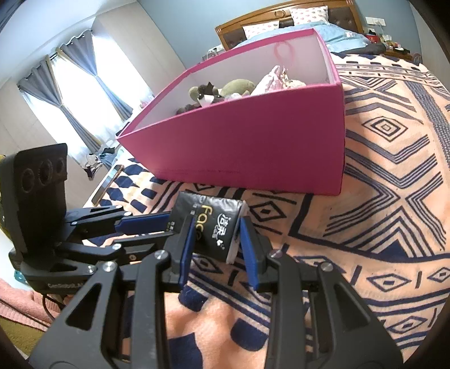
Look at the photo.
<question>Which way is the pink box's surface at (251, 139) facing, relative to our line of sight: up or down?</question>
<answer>Down.</answer>
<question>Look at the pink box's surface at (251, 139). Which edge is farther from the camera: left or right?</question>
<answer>The left edge.</answer>
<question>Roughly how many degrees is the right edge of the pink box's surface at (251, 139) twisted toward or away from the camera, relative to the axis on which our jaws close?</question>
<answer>Toward the camera by 24°.</answer>
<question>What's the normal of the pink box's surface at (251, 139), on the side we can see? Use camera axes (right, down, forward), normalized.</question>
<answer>[-0.38, 0.82, -0.43]</answer>
